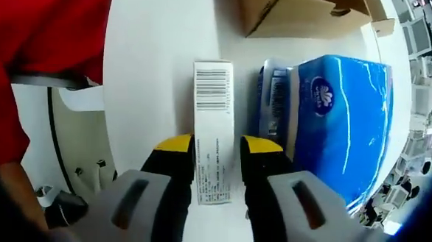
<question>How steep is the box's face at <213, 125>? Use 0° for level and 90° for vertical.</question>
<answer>3 deg</answer>
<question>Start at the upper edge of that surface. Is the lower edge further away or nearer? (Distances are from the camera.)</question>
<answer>further away</answer>
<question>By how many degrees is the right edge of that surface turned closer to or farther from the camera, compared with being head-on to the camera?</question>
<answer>3 deg farther</answer>
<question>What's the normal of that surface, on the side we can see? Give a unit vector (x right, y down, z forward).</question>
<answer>x=0.07, y=0.19, z=-0.98</answer>
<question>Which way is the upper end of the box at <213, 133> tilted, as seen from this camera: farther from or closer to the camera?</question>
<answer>closer</answer>
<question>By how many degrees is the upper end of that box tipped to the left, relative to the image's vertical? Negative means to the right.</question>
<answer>0</answer>
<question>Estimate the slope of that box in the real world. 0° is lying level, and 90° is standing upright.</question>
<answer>1 deg</answer>
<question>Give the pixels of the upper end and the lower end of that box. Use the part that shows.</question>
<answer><213, 60> and <213, 204></answer>
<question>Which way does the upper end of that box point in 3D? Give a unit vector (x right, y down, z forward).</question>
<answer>x=0.00, y=-0.98, z=-0.19</answer>
